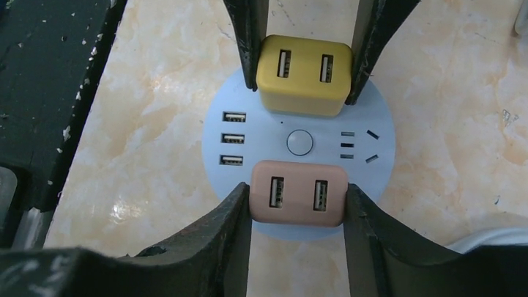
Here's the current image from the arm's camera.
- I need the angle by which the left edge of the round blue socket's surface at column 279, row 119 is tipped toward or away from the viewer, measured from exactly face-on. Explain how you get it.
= Normal (right, down, forward): x=-0.09, y=-0.06, z=-0.99
Result: Away by 2°
